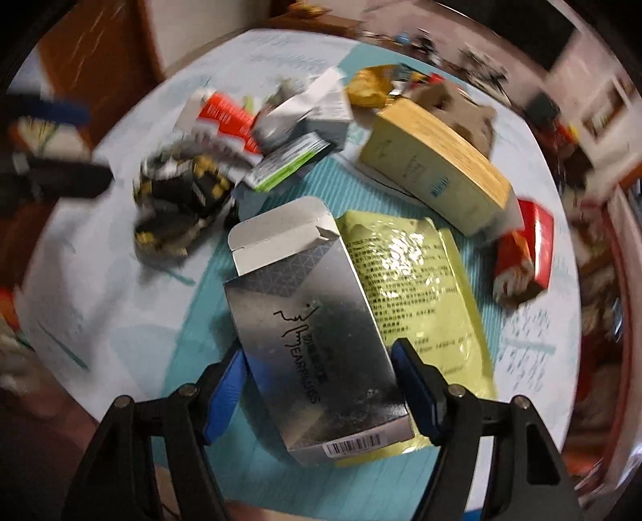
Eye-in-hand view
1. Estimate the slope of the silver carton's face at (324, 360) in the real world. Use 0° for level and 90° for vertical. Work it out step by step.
Normal (right, down, forward): (-0.10, -0.19, -0.98)
Up: (0.11, -0.36, -0.93)
Result: 15 deg
